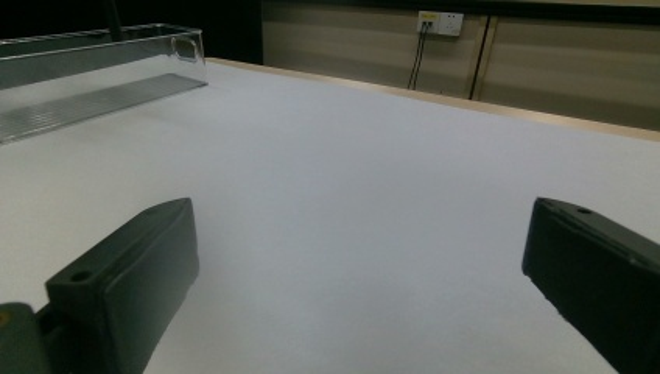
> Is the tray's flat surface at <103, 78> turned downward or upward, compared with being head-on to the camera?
Down.
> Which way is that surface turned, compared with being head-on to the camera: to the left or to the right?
Right.
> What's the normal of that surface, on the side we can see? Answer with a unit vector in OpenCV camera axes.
(0.82, 0.37, -0.44)
